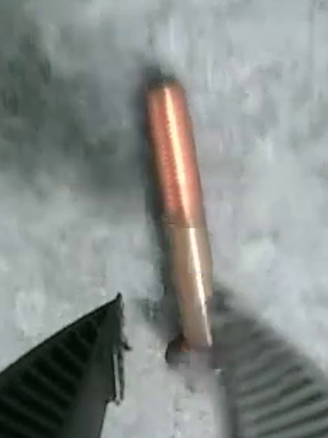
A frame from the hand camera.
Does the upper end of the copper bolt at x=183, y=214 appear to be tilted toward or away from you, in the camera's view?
Toward.

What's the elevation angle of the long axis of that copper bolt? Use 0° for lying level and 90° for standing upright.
2°.

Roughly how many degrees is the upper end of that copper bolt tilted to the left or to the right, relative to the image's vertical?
Left by 7°.

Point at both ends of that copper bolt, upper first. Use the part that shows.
x=168, y=78 and x=199, y=349

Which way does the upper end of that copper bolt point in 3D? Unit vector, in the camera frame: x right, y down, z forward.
x=-0.12, y=-0.93, z=-0.35

